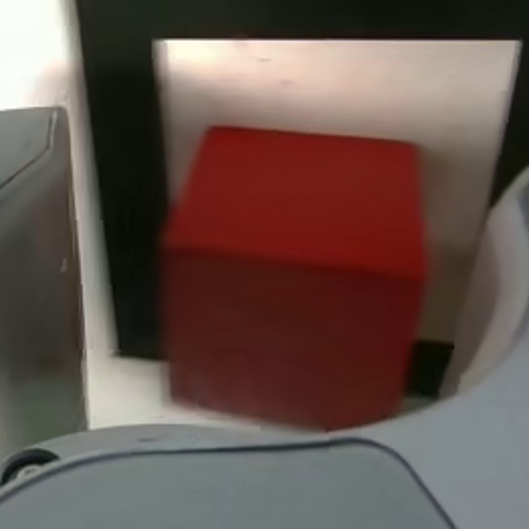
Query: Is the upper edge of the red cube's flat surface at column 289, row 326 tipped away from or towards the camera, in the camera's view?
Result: towards the camera
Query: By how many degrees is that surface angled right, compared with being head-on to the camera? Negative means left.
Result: -9
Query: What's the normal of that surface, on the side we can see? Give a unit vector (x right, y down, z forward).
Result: (-0.13, 0.60, -0.79)
